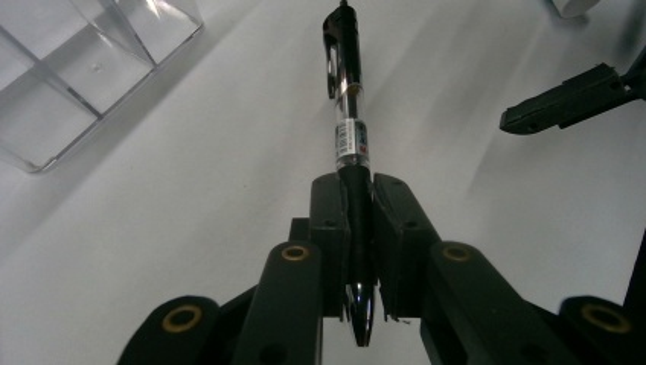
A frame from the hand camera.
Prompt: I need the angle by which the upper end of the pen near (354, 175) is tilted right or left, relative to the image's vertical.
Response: left by 4°

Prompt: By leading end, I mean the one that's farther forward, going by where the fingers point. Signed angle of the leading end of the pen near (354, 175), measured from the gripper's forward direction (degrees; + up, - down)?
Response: 47

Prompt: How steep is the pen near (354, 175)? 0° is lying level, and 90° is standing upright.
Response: 4°

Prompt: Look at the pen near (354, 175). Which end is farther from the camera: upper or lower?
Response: upper

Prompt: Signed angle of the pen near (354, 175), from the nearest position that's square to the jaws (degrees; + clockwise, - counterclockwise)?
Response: -3

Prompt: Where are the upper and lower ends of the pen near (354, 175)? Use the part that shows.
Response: (341, 2) and (366, 345)

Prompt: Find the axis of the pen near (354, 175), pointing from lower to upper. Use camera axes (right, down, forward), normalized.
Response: [-0.03, -0.91, 0.41]

